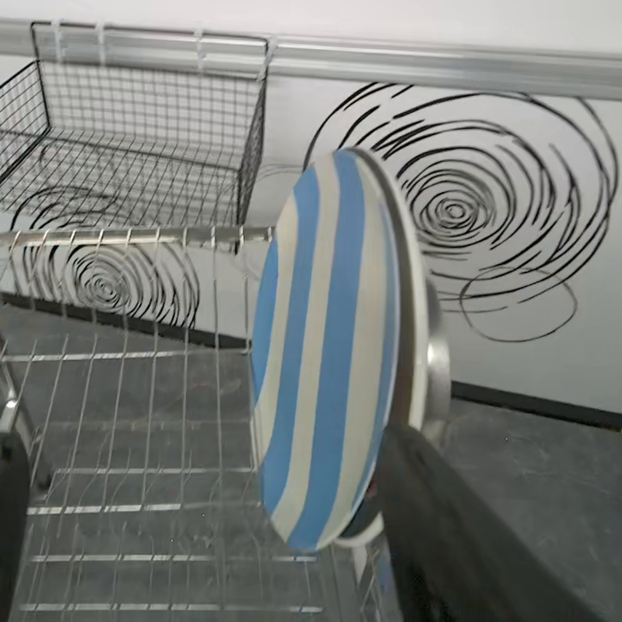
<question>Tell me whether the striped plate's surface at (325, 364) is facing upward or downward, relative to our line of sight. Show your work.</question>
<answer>Normal (right, down, forward): [-0.91, -0.14, -0.40]
Result: up</answer>
